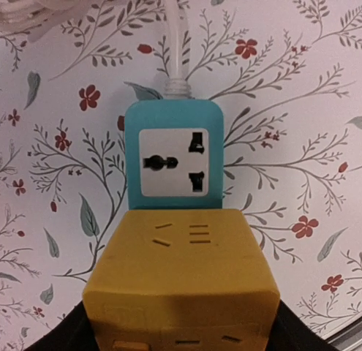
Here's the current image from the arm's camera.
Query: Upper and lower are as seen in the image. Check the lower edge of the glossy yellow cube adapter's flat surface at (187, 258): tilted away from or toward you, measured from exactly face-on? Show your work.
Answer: Normal (right, down, forward): [-0.02, -0.96, -0.29]
Result: toward me
